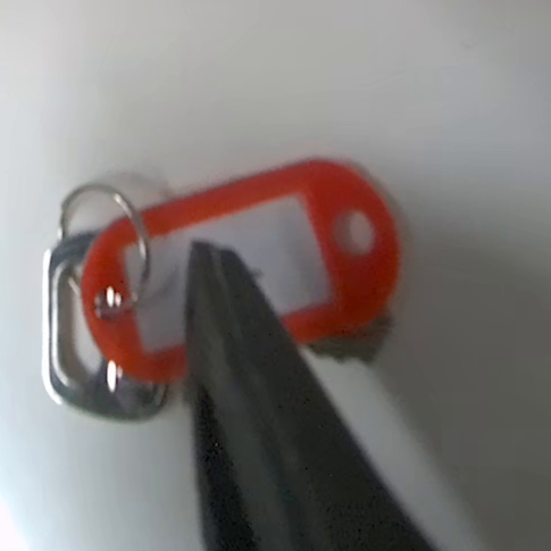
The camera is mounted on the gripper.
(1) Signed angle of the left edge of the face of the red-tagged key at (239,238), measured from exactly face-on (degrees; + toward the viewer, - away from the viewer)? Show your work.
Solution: Normal (right, down, forward): [0.03, 0.15, -0.99]
Result: 0
